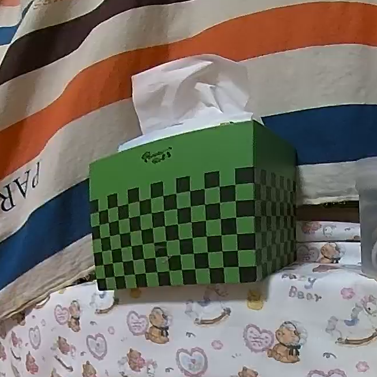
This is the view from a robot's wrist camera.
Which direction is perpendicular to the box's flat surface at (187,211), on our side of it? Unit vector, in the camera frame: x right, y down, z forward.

(-0.51, -0.05, -0.86)

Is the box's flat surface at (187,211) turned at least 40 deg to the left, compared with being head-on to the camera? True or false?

false

